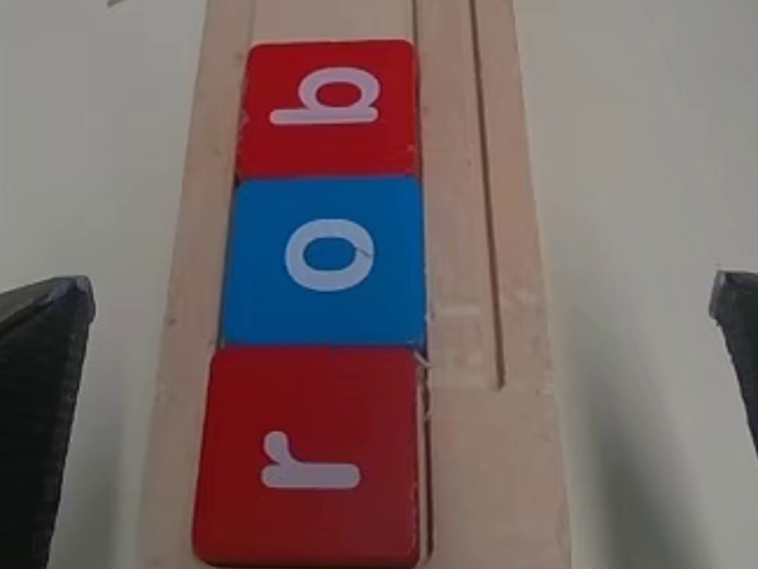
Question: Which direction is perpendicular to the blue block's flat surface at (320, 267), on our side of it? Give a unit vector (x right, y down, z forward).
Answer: x=-0.04, y=-0.49, z=-0.87

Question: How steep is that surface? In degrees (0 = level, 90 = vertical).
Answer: 0 degrees

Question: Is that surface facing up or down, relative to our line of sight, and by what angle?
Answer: 31 degrees up

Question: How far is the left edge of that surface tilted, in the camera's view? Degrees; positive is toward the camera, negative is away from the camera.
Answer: -6

